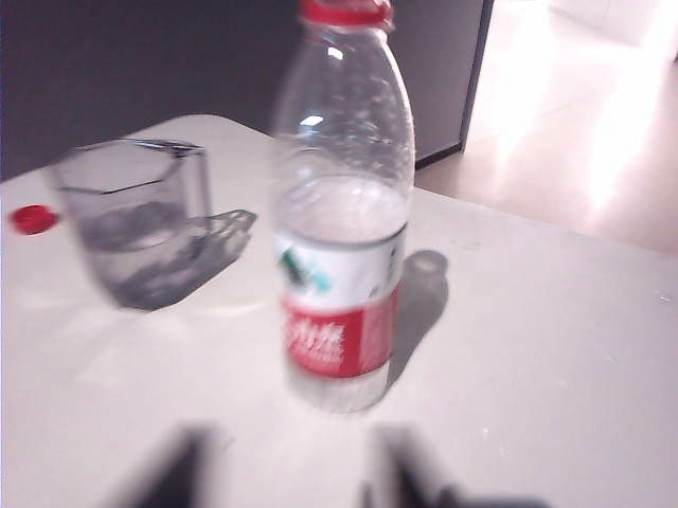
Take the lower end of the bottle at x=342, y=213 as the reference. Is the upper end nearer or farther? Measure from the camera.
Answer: nearer
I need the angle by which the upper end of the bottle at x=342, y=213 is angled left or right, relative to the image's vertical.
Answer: 0 degrees
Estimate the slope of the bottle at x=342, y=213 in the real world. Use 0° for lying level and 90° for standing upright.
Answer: 86 degrees
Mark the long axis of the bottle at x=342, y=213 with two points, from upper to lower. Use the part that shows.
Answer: x=343, y=0 and x=341, y=411
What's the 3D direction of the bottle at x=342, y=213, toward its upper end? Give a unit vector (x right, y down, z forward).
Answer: (0.00, -0.85, -0.53)
